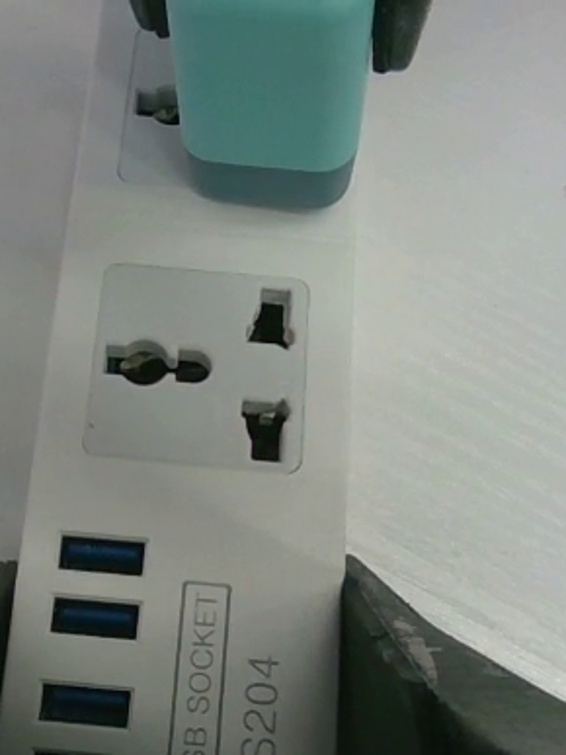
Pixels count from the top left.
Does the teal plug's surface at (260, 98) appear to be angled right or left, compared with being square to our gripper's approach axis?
Left
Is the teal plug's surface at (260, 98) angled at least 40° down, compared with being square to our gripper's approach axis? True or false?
False
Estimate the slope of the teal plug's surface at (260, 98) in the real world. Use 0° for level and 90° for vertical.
86°
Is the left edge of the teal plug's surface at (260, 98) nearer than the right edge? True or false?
False
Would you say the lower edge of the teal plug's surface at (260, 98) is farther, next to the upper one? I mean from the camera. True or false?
True
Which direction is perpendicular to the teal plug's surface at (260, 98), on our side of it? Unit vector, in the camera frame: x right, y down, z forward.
[-0.20, 0.85, -0.49]
